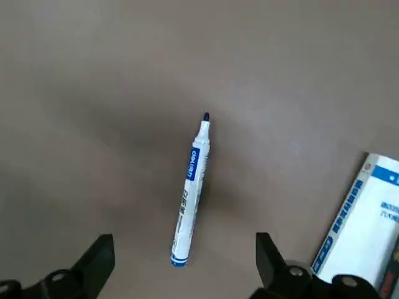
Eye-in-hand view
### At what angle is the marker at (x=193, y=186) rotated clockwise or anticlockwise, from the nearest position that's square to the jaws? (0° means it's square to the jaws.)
12° clockwise.

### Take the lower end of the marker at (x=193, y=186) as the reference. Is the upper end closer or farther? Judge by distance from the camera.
Closer.

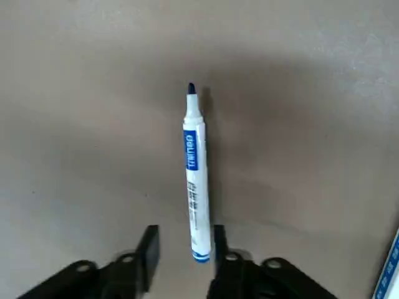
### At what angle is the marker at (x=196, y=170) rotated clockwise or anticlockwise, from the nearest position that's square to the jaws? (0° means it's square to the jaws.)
3° anticlockwise.

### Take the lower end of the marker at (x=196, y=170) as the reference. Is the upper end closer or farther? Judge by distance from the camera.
Closer.

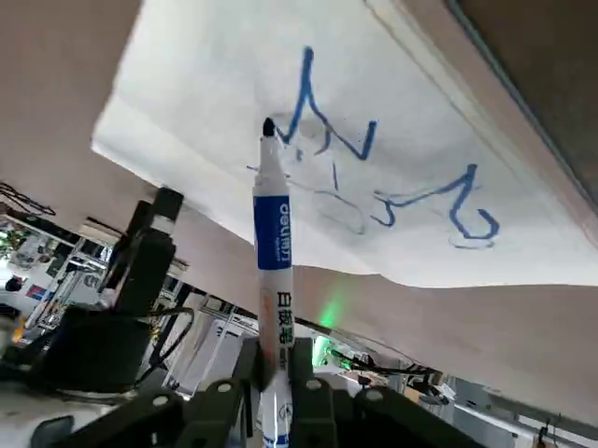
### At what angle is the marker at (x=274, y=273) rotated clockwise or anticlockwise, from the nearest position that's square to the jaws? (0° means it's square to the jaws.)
1° anticlockwise.

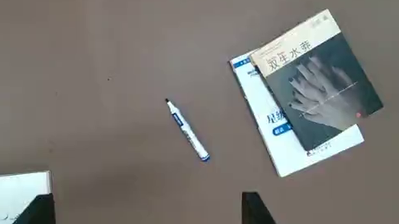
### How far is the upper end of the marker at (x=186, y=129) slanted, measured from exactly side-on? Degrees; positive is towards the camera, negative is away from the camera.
7

